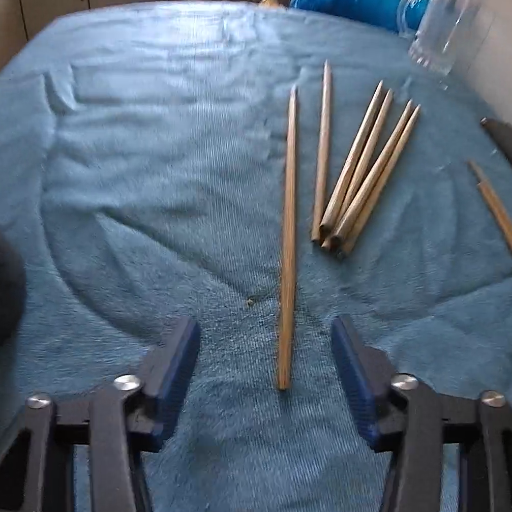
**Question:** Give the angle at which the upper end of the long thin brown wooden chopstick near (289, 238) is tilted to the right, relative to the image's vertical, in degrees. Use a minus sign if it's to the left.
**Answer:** 2

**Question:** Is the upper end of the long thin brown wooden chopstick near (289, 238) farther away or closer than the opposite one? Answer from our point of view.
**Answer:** Farther away

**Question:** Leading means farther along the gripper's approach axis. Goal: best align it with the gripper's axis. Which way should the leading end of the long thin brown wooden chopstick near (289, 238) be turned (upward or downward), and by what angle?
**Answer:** Turn it 41° down

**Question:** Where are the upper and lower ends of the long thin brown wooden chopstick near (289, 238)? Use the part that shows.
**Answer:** (291, 86) and (282, 390)

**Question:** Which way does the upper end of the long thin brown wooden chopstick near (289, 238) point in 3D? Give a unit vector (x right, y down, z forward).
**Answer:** [0.08, -0.85, 0.52]

